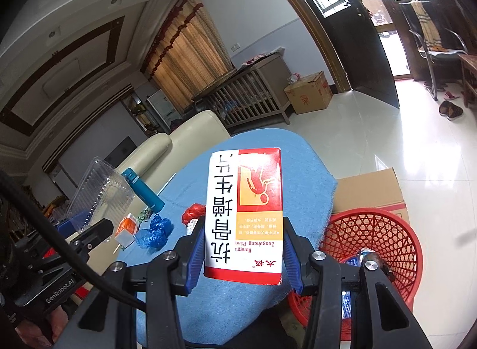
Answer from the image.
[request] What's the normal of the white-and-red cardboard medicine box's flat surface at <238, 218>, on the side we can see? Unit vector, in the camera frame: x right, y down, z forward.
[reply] (-0.25, -0.26, -0.93)
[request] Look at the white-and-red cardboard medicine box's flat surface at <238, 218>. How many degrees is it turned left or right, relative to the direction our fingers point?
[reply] 16° left
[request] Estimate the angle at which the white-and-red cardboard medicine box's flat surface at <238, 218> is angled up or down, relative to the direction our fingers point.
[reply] 31° up
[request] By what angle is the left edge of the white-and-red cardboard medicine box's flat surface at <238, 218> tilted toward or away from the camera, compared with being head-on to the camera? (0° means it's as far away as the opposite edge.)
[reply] 15° away from the camera
